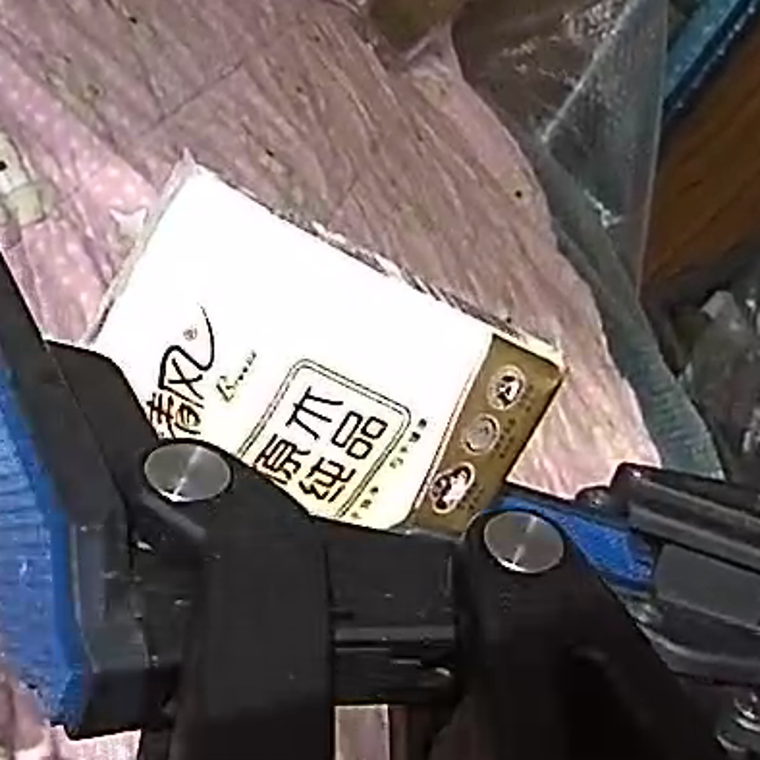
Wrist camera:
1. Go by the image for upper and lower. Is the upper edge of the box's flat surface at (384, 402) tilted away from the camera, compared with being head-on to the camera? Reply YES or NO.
NO
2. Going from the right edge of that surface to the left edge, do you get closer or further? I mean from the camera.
Closer.
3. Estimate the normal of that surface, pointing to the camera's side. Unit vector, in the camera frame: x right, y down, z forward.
x=0.30, y=0.29, z=-0.91
